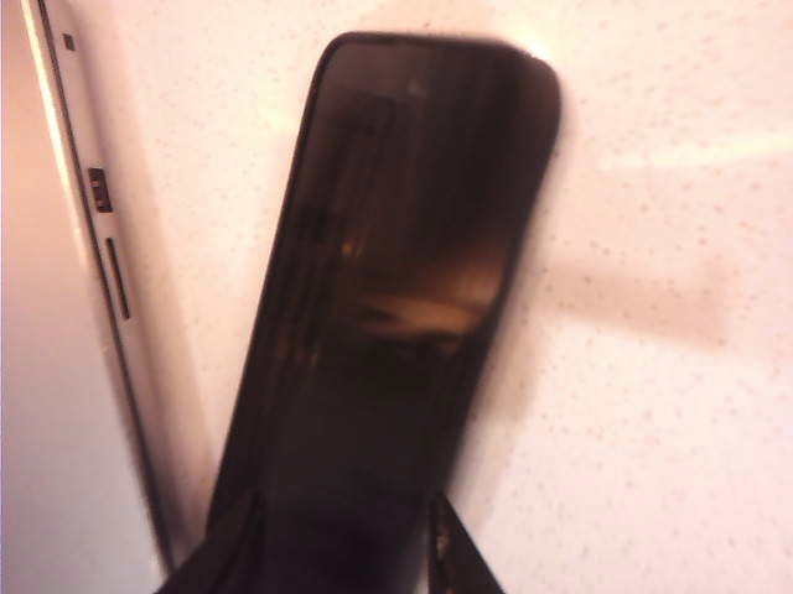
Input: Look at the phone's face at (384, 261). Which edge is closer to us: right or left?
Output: Right
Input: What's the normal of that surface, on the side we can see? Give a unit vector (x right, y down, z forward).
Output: [-0.38, 0.12, -0.92]
